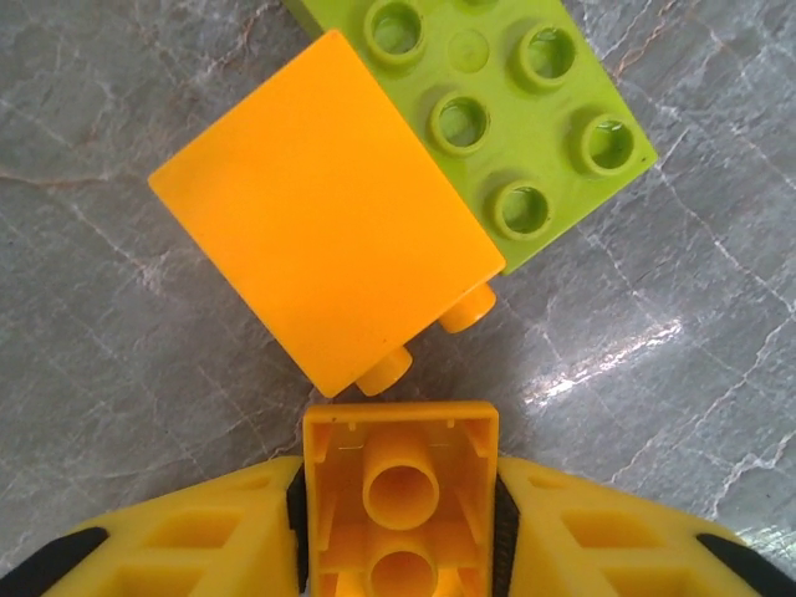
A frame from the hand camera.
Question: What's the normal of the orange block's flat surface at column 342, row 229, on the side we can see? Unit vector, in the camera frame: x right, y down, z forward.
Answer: (0.05, 0.17, -0.98)

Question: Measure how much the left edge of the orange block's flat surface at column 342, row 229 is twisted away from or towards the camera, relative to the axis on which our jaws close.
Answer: 3° towards the camera

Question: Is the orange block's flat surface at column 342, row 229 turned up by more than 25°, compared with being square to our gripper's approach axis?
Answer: Nope

